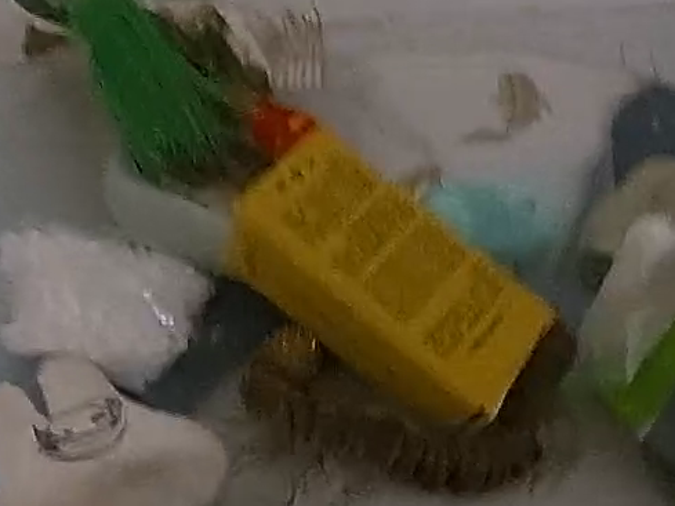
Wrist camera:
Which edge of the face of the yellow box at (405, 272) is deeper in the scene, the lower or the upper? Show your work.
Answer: Normal (right, down, forward): (0.12, -0.41, -0.90)
Result: Upper.
